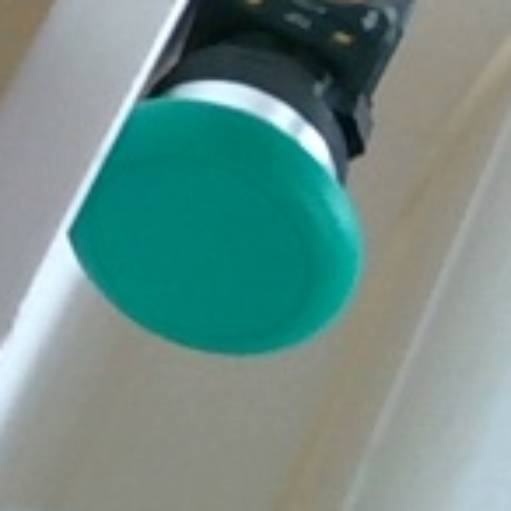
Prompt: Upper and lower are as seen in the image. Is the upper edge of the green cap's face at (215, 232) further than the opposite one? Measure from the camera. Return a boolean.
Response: false

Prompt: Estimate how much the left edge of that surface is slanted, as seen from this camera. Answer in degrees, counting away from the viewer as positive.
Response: 7

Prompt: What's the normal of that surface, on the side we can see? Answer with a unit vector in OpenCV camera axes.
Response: [-0.08, 0.57, -0.82]

